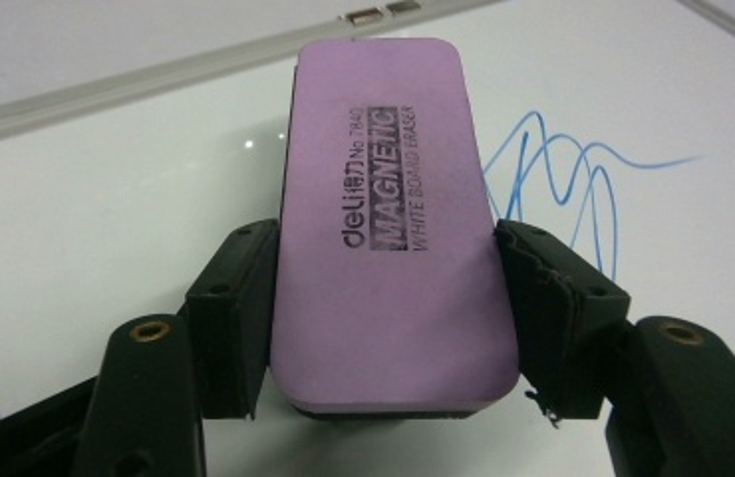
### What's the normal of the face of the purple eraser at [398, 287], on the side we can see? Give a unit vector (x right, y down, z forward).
[0.06, -0.40, -0.91]

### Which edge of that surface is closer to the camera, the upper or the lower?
Lower

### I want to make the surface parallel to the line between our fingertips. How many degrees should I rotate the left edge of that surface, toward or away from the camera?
Turn it 1 deg away from the camera

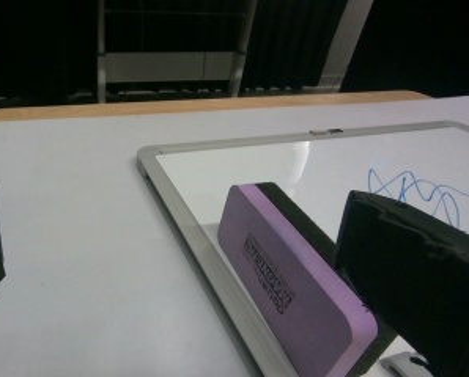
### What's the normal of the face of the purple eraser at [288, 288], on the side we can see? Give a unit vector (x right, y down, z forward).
[-0.85, 0.04, -0.52]

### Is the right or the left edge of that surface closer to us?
Right

